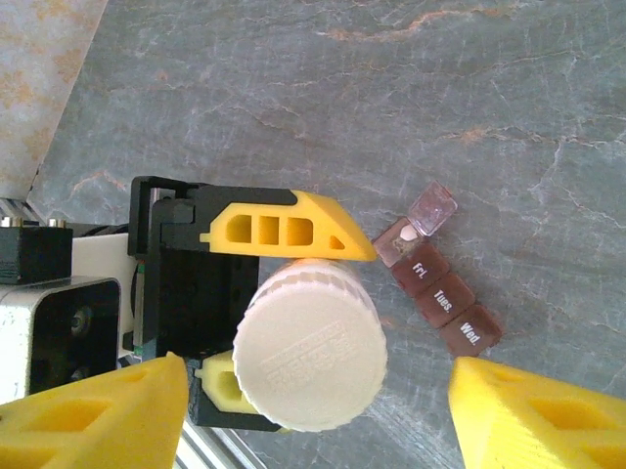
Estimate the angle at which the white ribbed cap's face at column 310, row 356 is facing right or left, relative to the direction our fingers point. 4 degrees left
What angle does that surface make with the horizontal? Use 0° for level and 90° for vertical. 24 degrees
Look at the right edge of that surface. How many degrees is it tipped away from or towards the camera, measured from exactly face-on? 5 degrees towards
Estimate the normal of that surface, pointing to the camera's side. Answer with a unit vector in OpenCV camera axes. x=-0.08, y=0.04, z=-1.00
